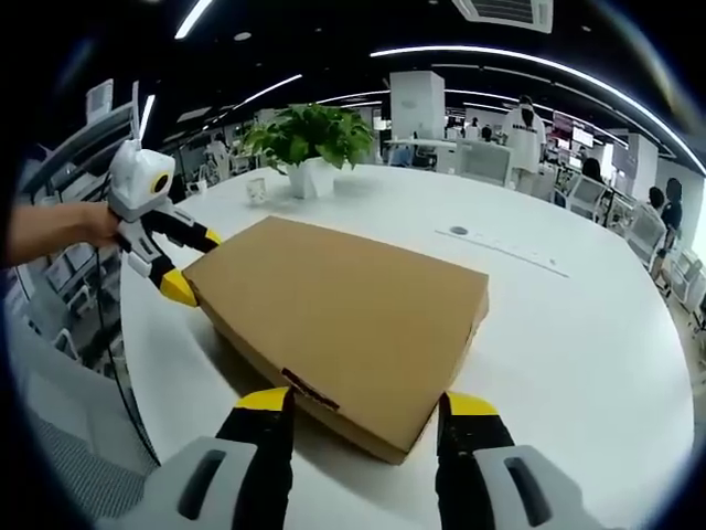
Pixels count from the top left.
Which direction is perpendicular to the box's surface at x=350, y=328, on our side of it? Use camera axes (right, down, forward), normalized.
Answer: x=-0.10, y=-0.82, z=-0.57
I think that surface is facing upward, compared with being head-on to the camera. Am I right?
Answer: Yes
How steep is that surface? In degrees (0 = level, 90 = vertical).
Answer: 2 deg
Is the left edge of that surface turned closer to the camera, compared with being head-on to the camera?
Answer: No
